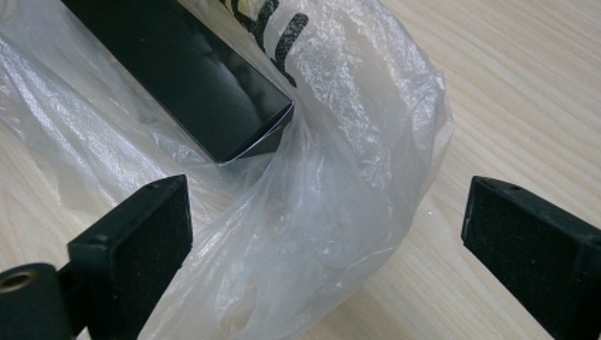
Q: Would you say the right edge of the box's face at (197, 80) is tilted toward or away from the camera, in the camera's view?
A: toward
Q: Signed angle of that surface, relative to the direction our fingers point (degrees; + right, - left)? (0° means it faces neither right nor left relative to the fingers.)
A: -6
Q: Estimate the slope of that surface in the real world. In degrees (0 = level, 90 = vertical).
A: 2°
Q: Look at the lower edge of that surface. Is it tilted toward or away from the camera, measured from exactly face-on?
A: toward
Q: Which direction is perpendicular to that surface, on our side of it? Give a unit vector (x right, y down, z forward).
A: (-0.08, -0.31, -0.95)
